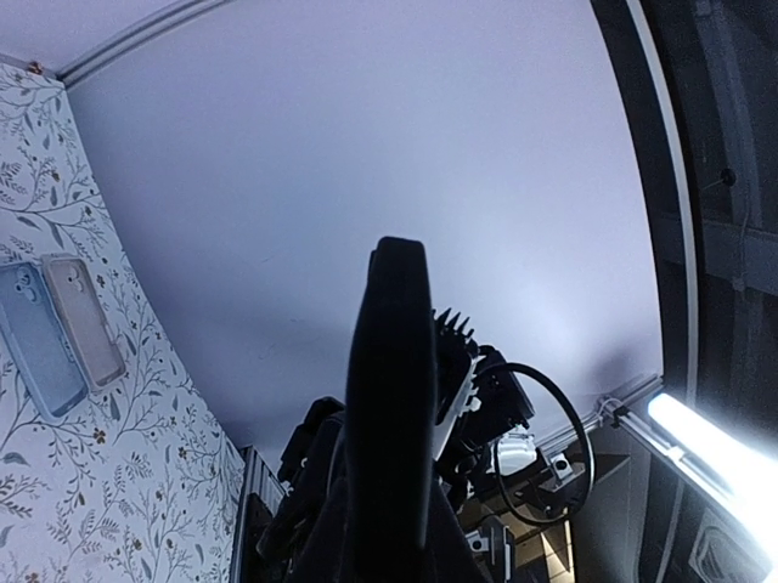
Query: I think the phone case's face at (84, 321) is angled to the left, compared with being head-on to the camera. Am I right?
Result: No.
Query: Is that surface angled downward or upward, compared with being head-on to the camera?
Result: Up.
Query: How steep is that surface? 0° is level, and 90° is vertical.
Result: 3 degrees.
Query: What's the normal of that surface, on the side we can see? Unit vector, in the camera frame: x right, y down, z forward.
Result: x=0.90, y=-0.43, z=0.08
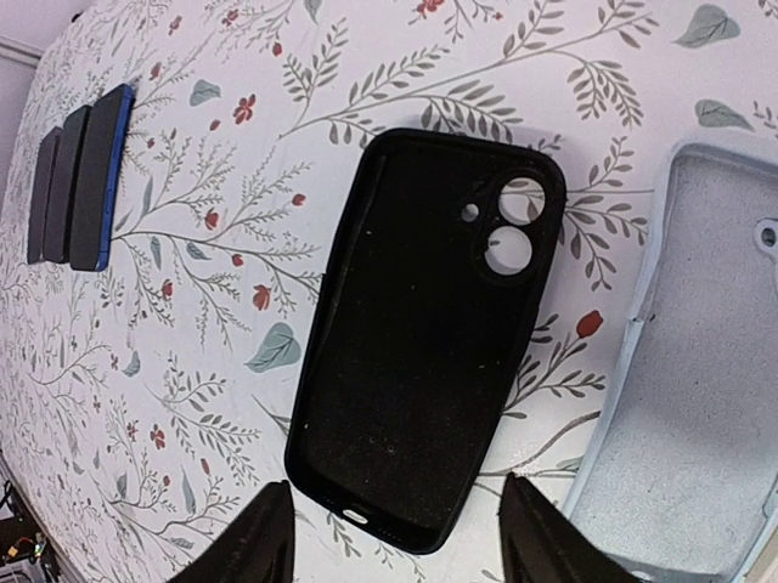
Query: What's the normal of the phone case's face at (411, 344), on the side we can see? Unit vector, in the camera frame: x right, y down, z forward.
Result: x=-0.44, y=-0.03, z=-0.90
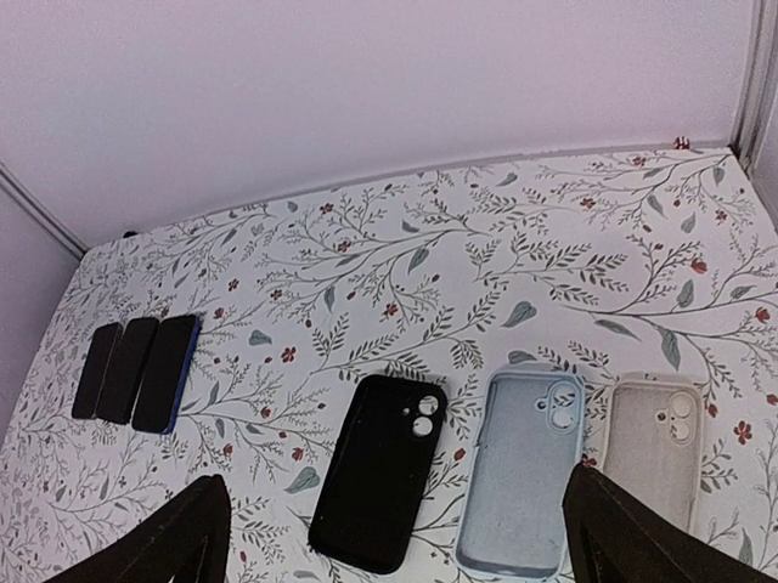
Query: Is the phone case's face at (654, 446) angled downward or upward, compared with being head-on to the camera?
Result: Up.
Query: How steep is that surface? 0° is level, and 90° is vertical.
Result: 0 degrees.
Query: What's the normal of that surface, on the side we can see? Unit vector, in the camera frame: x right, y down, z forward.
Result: x=-0.32, y=-0.55, z=-0.77
